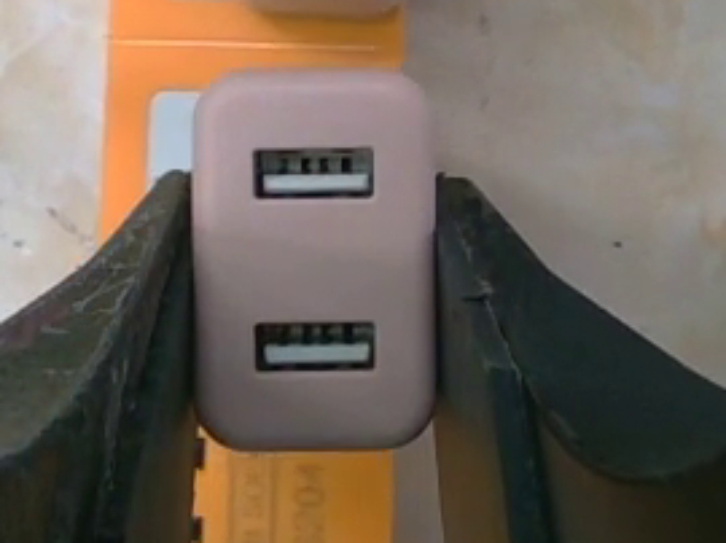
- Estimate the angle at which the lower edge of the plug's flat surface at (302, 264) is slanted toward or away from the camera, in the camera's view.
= Away by 7°.
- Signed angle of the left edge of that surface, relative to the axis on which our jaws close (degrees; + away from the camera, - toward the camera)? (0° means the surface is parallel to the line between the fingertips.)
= 0
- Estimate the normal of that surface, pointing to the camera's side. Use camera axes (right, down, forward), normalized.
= x=0.01, y=0.12, z=-0.99
